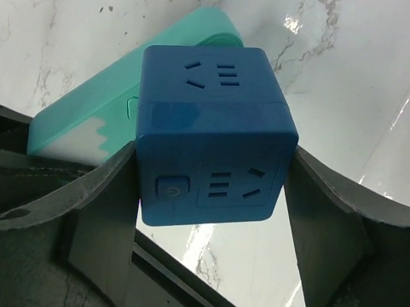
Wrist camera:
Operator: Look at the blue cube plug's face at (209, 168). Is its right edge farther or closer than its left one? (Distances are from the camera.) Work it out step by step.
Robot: Normal (right, down, forward): (0.09, 0.69, -0.72)
Result: Farther
